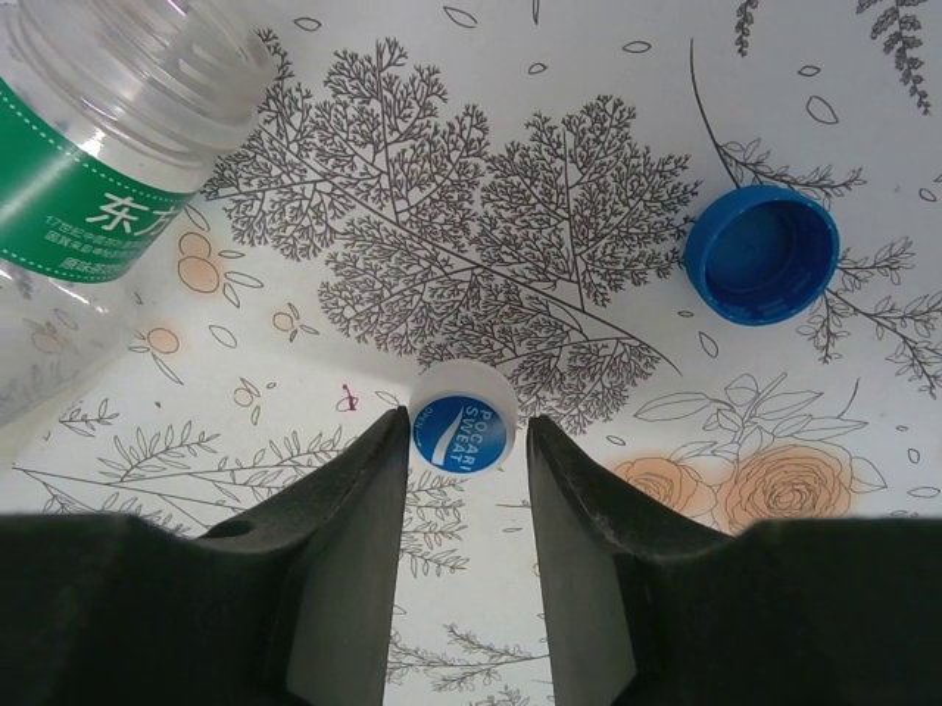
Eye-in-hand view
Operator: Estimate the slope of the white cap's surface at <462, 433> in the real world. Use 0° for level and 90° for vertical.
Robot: 11°
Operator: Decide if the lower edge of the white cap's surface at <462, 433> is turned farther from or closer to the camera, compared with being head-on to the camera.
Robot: farther from the camera
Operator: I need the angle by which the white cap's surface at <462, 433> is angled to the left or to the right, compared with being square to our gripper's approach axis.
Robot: 4° to the left
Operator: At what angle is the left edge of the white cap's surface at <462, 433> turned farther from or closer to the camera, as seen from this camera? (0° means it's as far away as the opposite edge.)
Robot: 5° farther from the camera
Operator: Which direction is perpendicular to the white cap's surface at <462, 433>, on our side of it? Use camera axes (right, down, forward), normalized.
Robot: x=-0.07, y=0.26, z=-0.96
